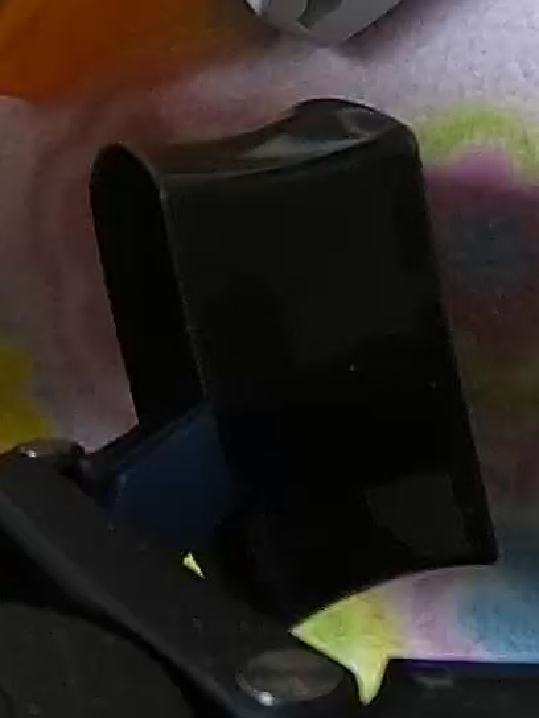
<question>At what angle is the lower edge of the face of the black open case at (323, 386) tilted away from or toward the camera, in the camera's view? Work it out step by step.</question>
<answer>Normal (right, down, forward): [-0.02, 0.31, -0.95]
Result: 20° away from the camera.</answer>
